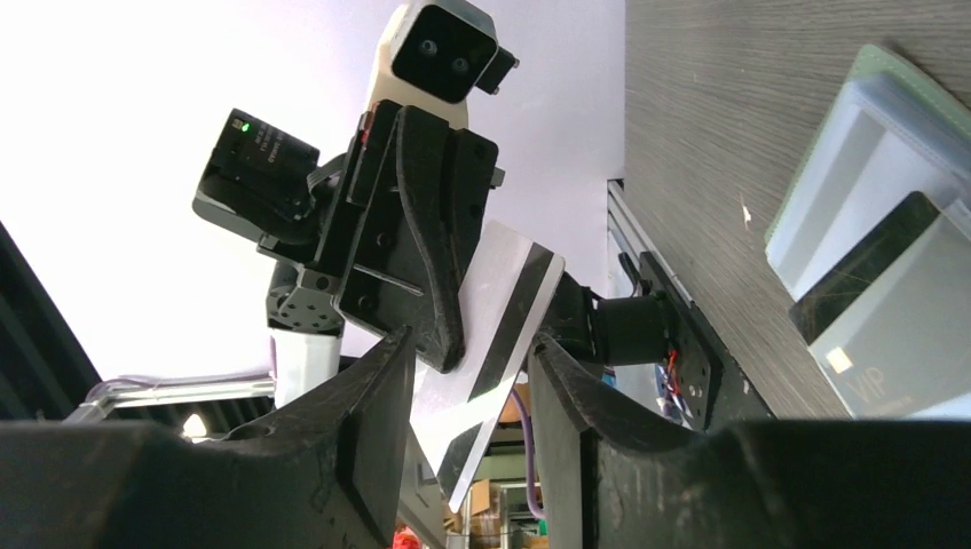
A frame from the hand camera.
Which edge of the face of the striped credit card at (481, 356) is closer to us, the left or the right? the right edge
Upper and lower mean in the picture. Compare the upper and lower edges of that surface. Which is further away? the upper edge
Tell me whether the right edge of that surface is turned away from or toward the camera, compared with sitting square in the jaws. toward the camera
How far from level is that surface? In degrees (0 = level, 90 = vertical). 41 deg
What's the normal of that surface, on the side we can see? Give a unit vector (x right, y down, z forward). (-0.82, -0.25, -0.51)
